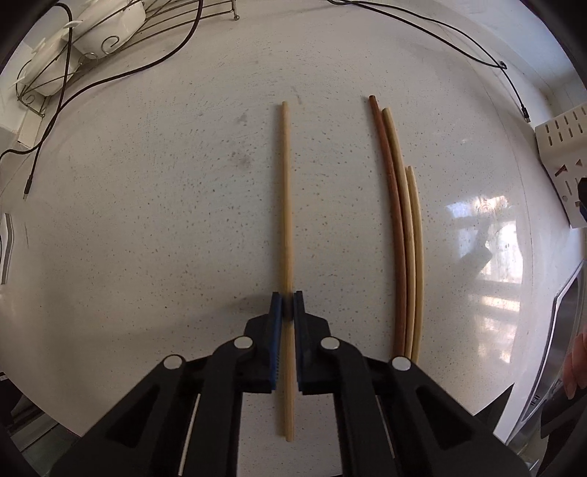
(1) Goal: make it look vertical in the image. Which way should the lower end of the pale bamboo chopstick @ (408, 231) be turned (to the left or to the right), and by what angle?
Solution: Turn it 5 degrees to the left
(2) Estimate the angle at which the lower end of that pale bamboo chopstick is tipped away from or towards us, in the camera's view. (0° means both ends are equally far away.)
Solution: 4 degrees towards us
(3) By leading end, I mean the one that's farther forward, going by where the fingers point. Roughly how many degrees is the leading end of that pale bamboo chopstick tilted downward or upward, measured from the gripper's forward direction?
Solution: 73 degrees upward
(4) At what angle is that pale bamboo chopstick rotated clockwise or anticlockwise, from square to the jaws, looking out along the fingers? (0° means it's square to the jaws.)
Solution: 4 degrees anticlockwise
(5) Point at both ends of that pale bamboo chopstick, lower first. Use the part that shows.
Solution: (407, 357) and (385, 108)
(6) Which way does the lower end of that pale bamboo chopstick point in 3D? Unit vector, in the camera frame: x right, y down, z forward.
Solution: (0.07, 1.00, -0.06)
